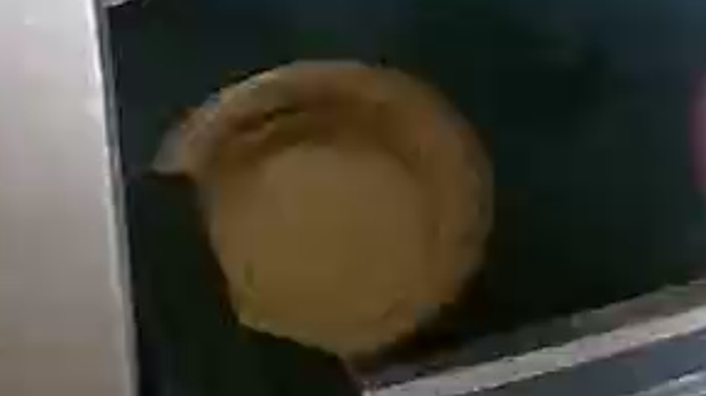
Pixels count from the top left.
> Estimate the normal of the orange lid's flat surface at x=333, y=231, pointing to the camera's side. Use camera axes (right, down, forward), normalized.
[-0.03, 0.00, -1.00]
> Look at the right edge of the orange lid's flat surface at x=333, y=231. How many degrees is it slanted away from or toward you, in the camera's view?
3 degrees toward me.
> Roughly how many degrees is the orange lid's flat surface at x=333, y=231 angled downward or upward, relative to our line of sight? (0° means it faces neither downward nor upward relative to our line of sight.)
1 degree downward.
